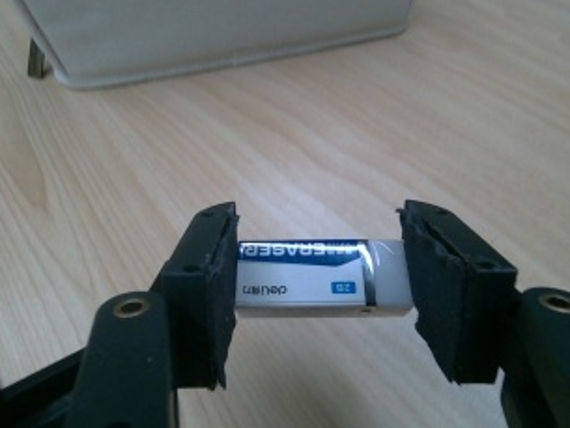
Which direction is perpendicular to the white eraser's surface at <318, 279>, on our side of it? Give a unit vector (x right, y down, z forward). (0.00, -0.48, -0.88)
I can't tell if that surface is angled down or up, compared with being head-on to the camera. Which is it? up
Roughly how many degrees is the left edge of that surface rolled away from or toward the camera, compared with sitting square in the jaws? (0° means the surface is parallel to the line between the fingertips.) 0 deg
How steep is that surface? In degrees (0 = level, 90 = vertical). 7 deg
